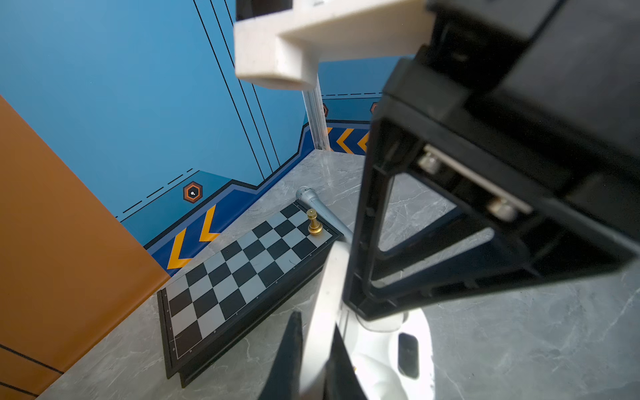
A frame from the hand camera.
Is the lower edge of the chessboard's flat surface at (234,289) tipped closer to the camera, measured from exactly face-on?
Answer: yes
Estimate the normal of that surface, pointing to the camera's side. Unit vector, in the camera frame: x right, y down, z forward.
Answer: [-0.19, -0.77, -0.61]
